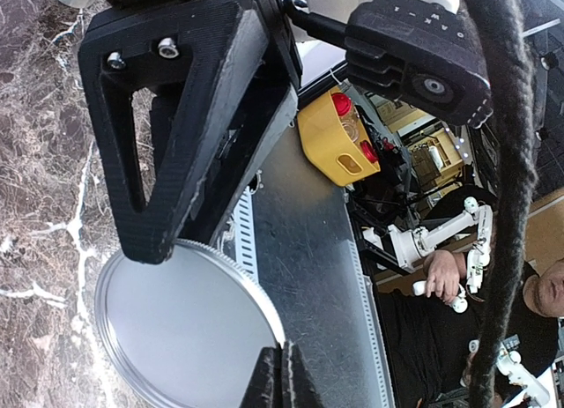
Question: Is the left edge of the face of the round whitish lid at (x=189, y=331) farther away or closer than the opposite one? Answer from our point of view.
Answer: Farther away

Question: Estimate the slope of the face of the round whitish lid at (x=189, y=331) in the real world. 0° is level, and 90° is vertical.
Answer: 74°

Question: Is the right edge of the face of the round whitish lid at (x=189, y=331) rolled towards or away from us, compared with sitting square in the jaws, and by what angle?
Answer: Towards us by 15°

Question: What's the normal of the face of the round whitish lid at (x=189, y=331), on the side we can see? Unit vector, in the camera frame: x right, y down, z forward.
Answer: [-0.24, 0.04, -0.97]

